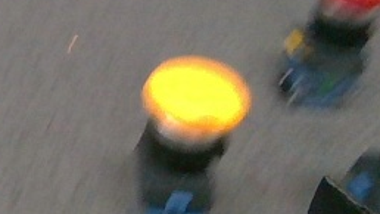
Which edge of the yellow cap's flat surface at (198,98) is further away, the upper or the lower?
The upper edge.
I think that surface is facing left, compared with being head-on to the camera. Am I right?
No.
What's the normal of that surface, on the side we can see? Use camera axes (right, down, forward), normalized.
[0.21, -0.74, -0.64]
